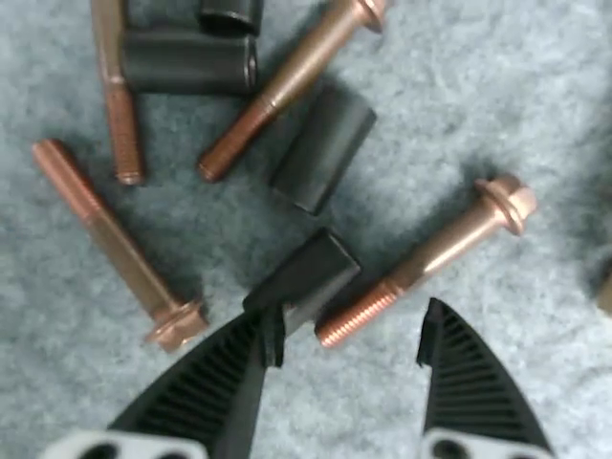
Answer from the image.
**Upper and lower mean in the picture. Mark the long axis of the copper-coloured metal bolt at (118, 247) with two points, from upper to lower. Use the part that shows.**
(41, 140) and (188, 342)

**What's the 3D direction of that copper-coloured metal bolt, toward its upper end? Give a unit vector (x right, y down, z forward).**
[-0.60, -0.80, 0.06]

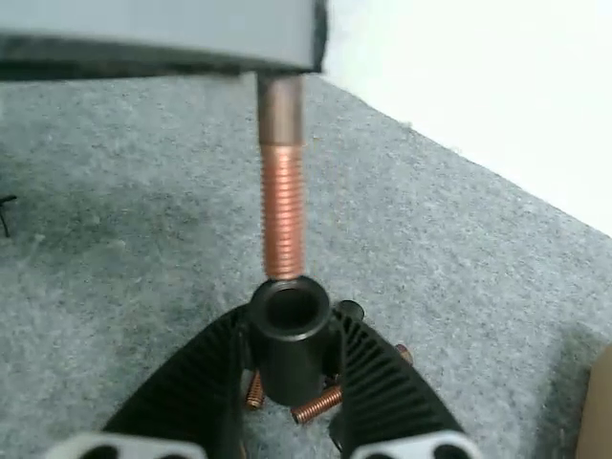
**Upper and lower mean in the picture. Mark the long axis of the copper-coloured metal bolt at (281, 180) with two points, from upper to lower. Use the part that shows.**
(277, 75) and (284, 278)

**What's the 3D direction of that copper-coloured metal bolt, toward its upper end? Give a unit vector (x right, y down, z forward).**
[-0.02, -0.96, -0.29]

